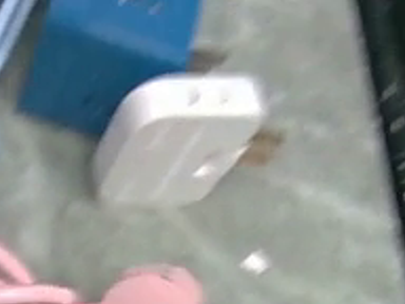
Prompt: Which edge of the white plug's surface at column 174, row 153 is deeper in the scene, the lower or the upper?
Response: Lower

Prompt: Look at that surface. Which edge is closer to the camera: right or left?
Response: Left

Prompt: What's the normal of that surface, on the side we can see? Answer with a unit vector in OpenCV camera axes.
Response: [0.13, 0.84, -0.53]

